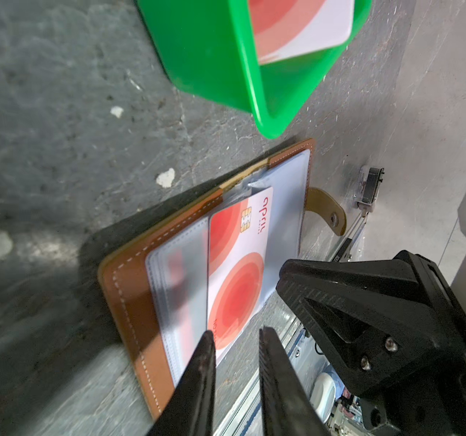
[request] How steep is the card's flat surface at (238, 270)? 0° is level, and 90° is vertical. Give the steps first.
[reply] Normal (right, down, forward): [0.78, 0.30, -0.55]
Up: [0.78, 0.29, -0.55]
Result: 1°.
